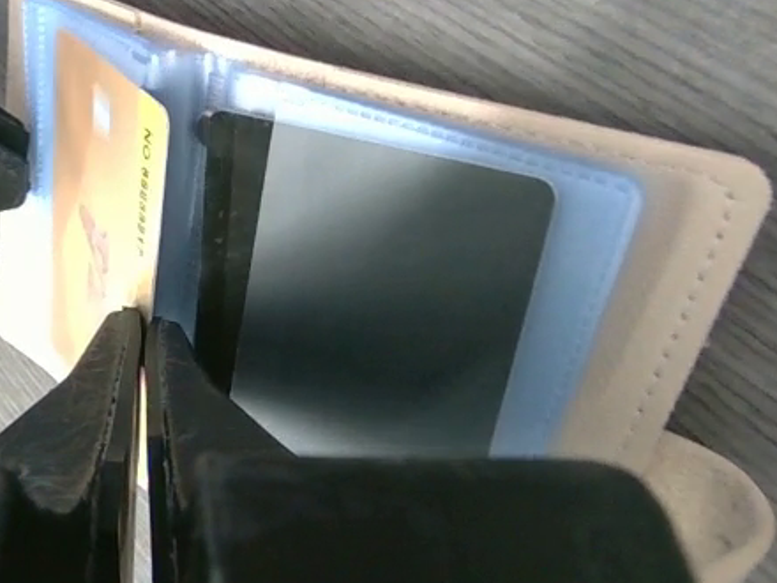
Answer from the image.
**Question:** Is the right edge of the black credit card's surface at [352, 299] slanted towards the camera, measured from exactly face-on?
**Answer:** Yes.

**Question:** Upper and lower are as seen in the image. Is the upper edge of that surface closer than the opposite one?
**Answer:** Yes.

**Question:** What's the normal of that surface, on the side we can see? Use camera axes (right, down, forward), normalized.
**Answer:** x=-0.35, y=0.27, z=-0.90

